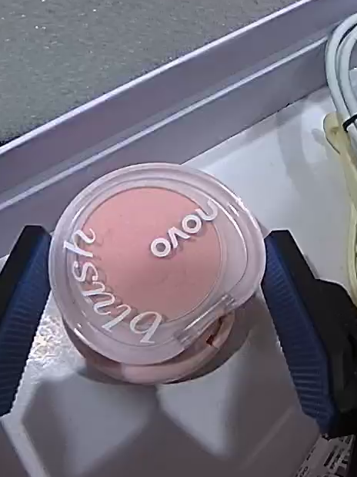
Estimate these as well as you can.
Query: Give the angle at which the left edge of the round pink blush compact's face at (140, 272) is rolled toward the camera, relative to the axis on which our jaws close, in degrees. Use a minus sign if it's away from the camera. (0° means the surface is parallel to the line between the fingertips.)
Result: 1
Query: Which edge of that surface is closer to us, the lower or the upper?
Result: lower
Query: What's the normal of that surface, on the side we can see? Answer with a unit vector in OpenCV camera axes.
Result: x=0.08, y=-0.30, z=-0.95
